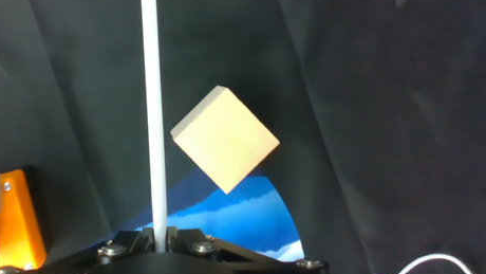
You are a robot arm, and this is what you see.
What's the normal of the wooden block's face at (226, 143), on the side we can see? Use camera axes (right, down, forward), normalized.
[0.20, 0.14, -0.97]

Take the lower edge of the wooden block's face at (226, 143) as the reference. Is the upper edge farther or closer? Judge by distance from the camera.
closer

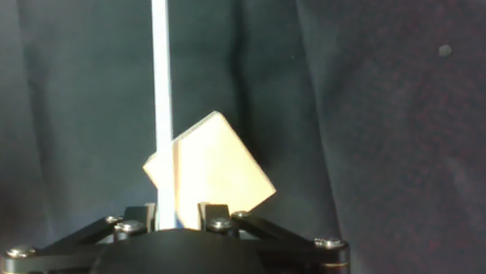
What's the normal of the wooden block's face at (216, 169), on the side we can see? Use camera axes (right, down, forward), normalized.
[0.12, 0.05, -0.99]

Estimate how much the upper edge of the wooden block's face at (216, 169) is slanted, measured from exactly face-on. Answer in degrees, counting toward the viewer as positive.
7

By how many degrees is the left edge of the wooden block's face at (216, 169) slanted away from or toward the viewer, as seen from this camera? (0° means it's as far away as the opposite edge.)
toward by 4°

